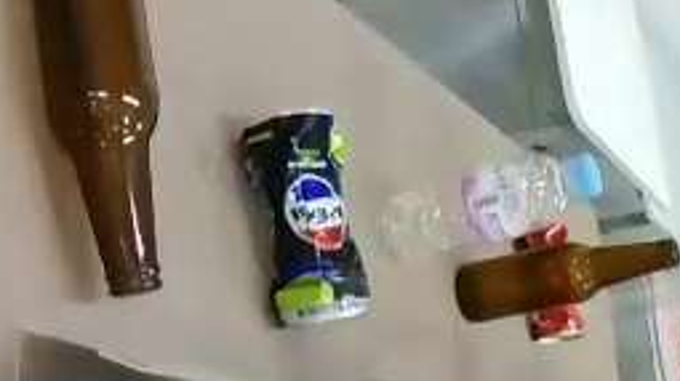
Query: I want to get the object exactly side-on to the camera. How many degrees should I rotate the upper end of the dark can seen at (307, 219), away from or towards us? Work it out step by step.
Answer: Ends: upper (285, 115); lower (329, 322)
Axis, lower to upper (right, down, forward): [-0.21, -0.97, 0.15]
Result: Turn it towards us by 7 degrees
